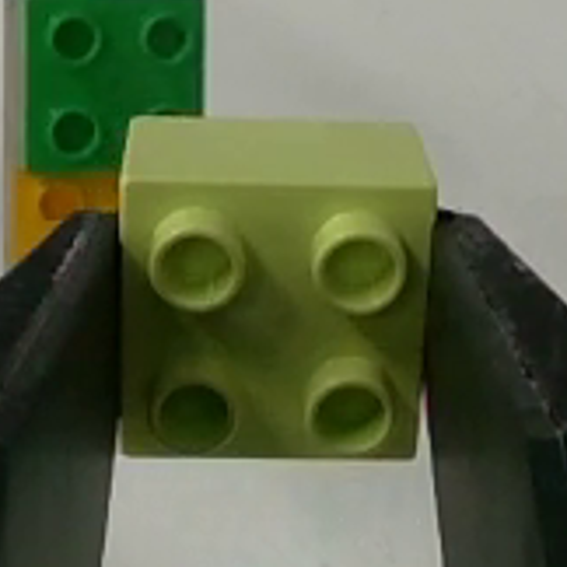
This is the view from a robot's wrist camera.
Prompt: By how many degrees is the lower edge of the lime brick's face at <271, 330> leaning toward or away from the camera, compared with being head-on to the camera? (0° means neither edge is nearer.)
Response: 25 degrees away from the camera

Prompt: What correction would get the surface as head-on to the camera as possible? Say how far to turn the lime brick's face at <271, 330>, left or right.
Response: 0 degrees

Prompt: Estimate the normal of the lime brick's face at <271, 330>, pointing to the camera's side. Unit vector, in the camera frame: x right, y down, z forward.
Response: (0.00, 0.40, -0.92)

